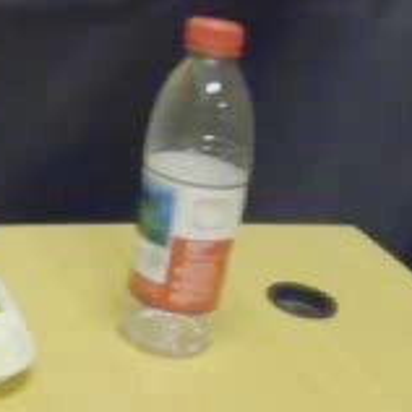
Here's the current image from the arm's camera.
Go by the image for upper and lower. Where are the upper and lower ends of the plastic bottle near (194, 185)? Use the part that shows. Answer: (212, 17) and (163, 353)
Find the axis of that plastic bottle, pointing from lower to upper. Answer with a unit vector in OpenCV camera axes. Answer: (0.16, -0.96, -0.24)
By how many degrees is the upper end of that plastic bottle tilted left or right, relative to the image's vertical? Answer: 8° right
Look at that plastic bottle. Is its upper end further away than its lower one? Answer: no
